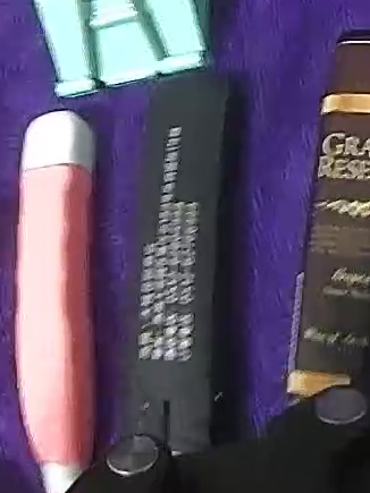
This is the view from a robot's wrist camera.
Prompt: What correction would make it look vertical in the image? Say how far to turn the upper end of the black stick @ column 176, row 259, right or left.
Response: turn it left by 2 deg

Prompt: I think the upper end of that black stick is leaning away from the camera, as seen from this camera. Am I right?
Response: yes

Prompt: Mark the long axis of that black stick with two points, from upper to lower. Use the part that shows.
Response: column 192, row 66 and column 179, row 452

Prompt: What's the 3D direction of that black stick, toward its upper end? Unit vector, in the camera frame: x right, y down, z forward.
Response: (0.06, -0.97, 0.24)

